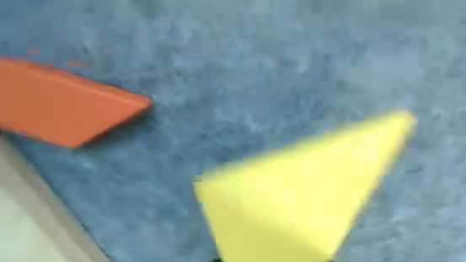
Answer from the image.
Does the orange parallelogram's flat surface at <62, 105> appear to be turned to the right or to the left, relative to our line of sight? left
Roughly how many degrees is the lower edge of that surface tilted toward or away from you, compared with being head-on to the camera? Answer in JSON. {"direction": "away", "degrees": 16}
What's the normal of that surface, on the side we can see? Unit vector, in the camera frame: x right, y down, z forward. [-0.12, 0.27, -0.95]
